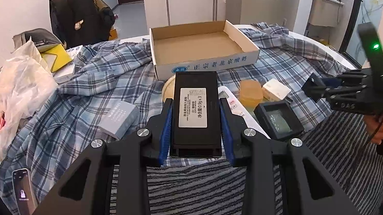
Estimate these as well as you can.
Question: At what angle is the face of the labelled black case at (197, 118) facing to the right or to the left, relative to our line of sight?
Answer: left by 2°

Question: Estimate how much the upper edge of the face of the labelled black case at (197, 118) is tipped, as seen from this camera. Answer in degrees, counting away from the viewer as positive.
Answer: 21

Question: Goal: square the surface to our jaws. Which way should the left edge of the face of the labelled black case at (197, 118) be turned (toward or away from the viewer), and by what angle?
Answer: turn it toward the viewer by 3°

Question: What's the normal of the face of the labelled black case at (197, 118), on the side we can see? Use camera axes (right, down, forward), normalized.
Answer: (-0.07, -0.42, -0.90)

